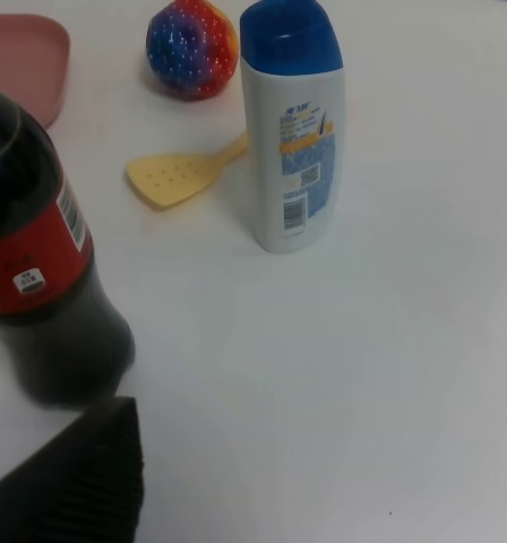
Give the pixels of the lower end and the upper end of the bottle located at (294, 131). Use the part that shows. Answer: (296, 251) and (292, 0)
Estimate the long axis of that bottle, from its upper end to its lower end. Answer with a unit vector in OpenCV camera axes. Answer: [0.06, 0.60, 0.80]
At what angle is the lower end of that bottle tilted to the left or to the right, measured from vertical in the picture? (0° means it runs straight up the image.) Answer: 1° right.
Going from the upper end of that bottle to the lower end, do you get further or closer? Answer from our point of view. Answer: Further.
